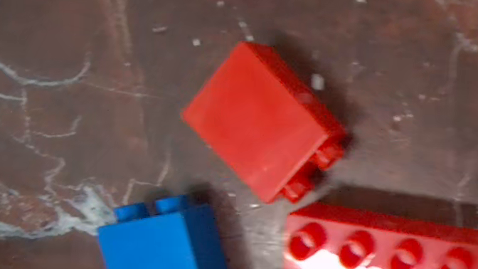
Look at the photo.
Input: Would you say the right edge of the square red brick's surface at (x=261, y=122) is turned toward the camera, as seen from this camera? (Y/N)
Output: Y
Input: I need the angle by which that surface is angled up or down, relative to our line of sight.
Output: 4 deg down.
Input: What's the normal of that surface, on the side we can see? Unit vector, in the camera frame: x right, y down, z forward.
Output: [-0.54, 0.08, -0.84]
